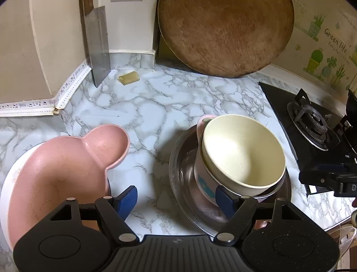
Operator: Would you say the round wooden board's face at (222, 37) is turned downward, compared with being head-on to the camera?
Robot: Yes
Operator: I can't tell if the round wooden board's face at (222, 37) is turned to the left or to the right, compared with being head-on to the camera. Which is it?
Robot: Right
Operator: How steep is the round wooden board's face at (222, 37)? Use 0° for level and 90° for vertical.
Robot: 87 degrees
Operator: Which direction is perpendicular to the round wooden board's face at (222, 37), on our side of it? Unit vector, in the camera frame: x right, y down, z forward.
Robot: (0.11, 0.81, -0.58)
